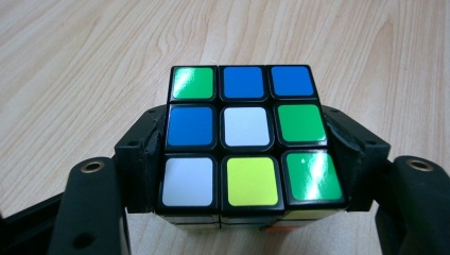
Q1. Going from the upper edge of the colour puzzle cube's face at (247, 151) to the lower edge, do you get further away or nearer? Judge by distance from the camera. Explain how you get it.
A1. Normal (right, down, forward): [-0.02, -0.49, -0.87]
Result: Nearer

